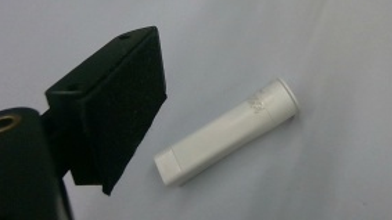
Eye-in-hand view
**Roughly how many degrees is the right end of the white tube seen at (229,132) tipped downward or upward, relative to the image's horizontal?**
32 degrees up.

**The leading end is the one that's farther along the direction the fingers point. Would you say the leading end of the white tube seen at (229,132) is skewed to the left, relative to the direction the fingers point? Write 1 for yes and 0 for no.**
0

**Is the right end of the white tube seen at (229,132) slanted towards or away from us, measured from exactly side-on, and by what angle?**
6 degrees towards.

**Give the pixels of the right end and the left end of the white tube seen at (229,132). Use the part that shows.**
(291,93) and (160,175)

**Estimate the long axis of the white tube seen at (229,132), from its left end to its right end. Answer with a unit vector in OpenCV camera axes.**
x=0.85, y=-0.51, z=-0.15

